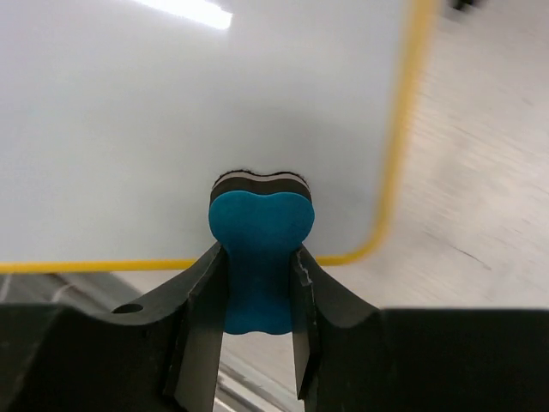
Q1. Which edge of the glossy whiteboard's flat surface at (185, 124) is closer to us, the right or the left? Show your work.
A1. Normal (right, down, forward): [-0.25, 0.14, -0.96]
Result: Right.

